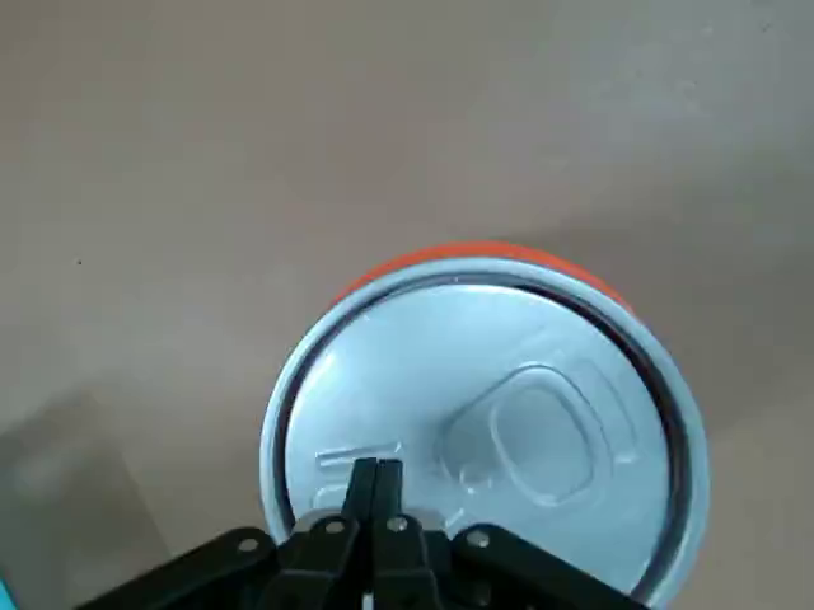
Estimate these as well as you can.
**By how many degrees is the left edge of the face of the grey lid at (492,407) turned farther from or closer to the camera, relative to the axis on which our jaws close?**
4° farther from the camera

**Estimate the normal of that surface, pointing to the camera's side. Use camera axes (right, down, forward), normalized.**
x=-0.07, y=0.04, z=-1.00

